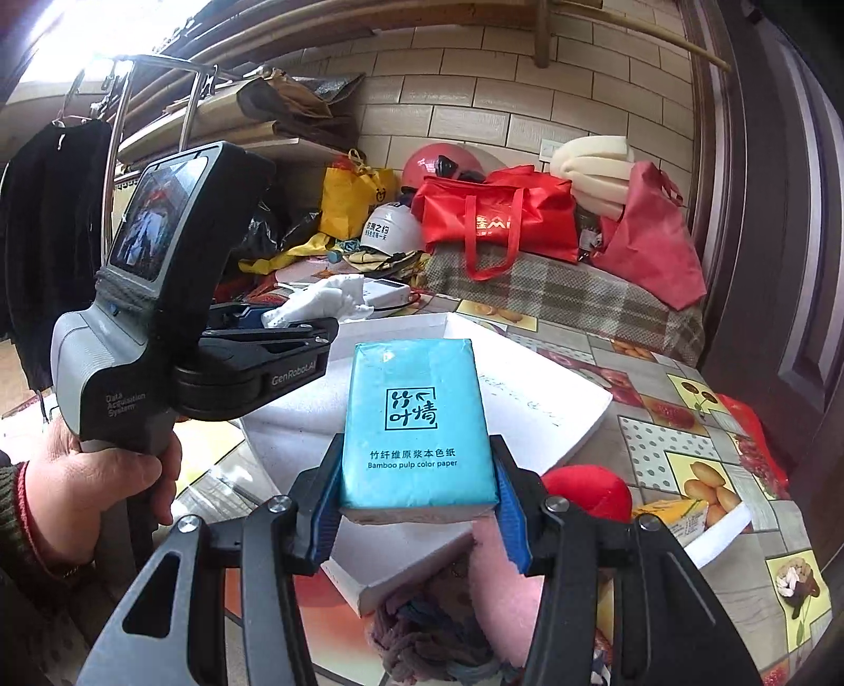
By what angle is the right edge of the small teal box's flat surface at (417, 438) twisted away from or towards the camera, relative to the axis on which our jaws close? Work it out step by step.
Normal (right, down, forward): [-0.04, -0.70, -0.72]
Line between the fingertips: [1.00, 0.00, 0.01]
Result: towards the camera by 3 degrees

